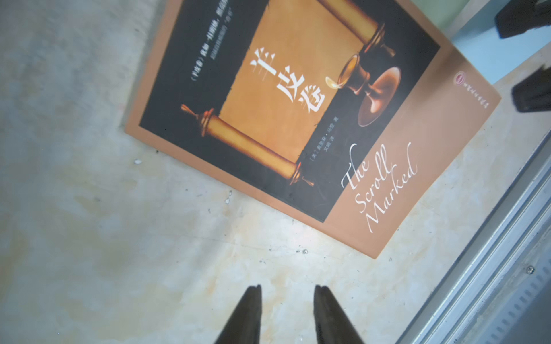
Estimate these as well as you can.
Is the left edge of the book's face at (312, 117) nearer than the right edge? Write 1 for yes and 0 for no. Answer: 1
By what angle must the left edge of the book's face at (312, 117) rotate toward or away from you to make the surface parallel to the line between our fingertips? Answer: turn it 8 degrees away from me
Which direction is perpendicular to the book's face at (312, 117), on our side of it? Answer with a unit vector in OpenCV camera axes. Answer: [0.13, 0.26, -0.96]
